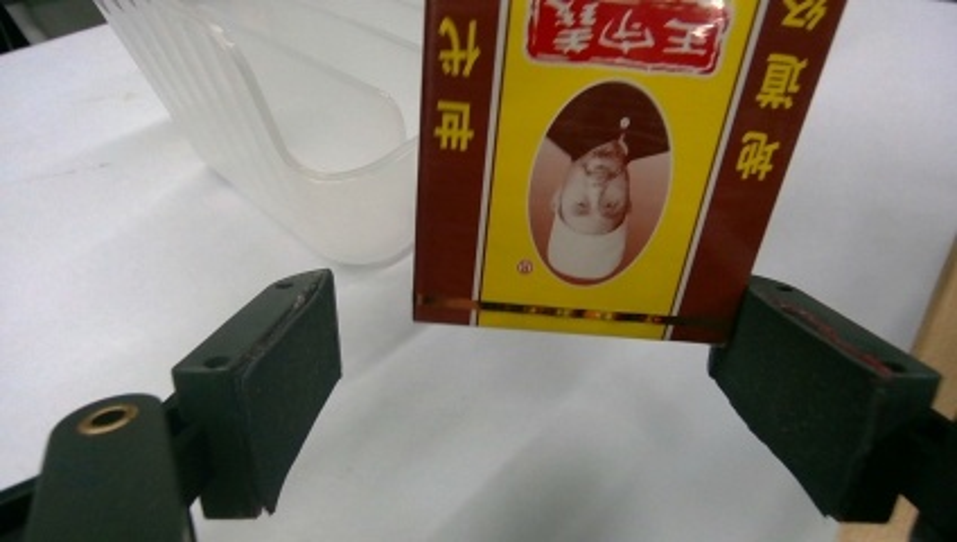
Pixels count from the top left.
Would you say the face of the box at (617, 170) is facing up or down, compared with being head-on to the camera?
Down.
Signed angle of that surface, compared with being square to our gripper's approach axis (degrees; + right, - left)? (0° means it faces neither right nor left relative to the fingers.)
0
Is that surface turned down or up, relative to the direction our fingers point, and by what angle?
Down by 5°.
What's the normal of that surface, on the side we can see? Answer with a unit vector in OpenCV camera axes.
[0.00, 0.38, -0.92]
